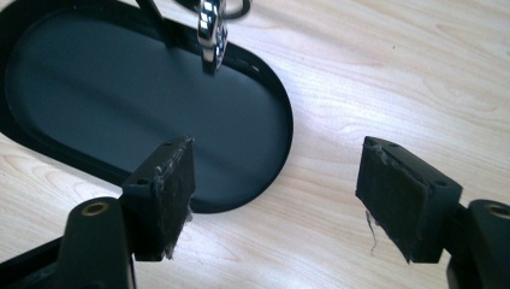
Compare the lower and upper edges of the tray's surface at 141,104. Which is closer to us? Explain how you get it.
Normal (right, down, forward): x=0.00, y=-0.09, z=-1.00
Result: lower
